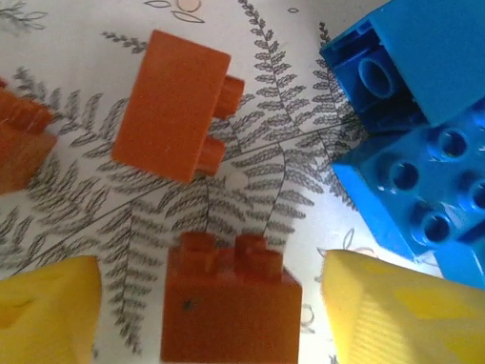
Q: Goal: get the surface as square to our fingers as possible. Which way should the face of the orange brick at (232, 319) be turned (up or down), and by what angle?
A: turn it down by 28 deg
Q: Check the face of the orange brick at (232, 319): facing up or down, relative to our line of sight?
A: down
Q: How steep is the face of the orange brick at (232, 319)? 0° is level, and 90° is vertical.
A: 0 deg
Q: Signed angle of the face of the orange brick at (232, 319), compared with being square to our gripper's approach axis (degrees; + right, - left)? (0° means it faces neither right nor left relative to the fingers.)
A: 5
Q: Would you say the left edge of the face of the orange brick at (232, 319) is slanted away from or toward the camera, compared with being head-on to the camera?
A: toward the camera
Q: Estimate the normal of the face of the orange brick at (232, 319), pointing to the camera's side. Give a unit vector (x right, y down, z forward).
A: (0.16, 0.09, -0.98)
